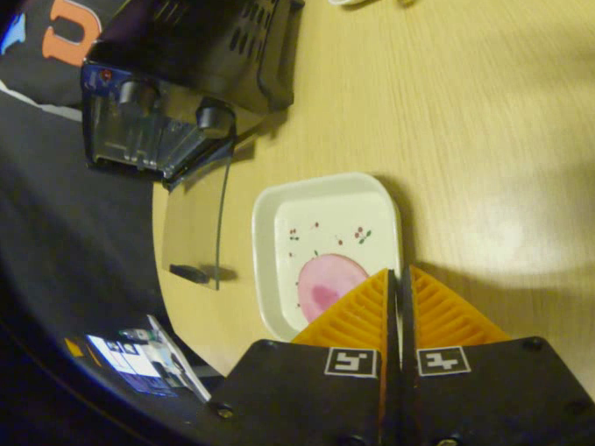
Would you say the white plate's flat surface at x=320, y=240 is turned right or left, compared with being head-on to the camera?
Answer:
left
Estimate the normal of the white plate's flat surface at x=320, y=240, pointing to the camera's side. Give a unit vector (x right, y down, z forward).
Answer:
(-0.76, -0.04, -0.64)
